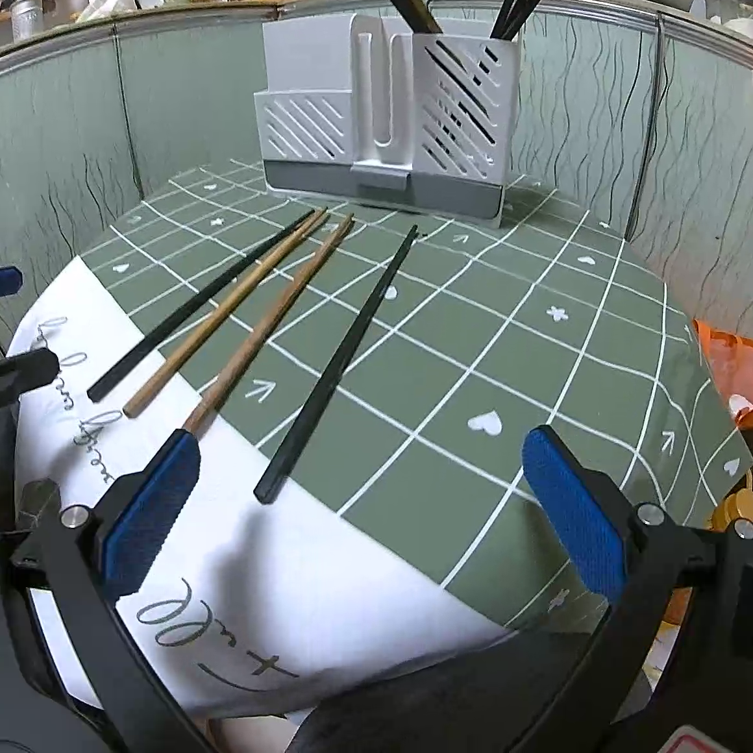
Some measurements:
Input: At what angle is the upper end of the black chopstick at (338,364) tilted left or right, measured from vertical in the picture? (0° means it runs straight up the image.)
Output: 29° right.
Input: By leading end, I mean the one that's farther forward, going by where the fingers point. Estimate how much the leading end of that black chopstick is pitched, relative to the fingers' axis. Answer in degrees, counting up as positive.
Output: 25
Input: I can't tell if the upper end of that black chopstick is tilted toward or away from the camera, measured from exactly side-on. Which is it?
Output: Away.
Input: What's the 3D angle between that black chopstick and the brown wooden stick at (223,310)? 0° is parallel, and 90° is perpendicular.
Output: 2°.
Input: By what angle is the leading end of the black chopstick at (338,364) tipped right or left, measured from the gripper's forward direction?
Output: 22° right.
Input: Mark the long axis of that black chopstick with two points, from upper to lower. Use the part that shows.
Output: (416,226) and (260,502)
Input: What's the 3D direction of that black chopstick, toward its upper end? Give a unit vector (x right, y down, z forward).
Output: x=0.31, y=-0.69, z=0.65
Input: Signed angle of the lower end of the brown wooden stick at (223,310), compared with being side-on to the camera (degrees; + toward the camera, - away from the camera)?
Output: 39
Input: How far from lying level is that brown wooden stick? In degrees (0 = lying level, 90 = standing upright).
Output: 2°.
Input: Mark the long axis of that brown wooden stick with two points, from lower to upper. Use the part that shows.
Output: (127,417) and (326,209)
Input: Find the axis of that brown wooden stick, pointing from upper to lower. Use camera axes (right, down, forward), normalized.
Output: x=-0.34, y=0.70, z=-0.63
